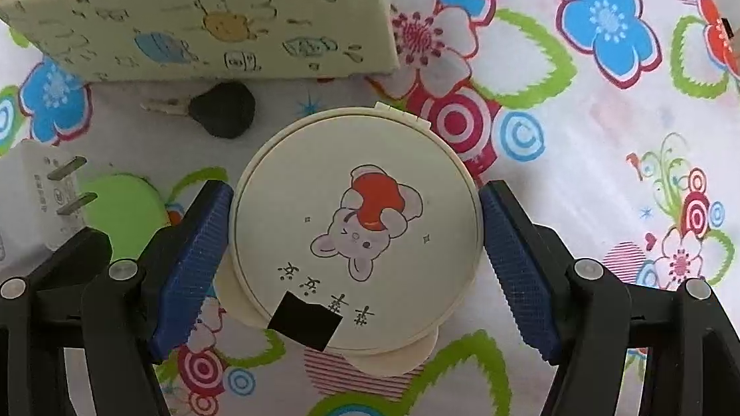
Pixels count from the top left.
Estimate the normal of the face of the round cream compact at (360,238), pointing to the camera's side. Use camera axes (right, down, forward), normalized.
[0.02, 0.00, -1.00]
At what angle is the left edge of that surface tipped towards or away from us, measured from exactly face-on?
0 degrees.
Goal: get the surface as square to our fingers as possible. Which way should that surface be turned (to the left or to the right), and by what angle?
Turn it 1 degree right.
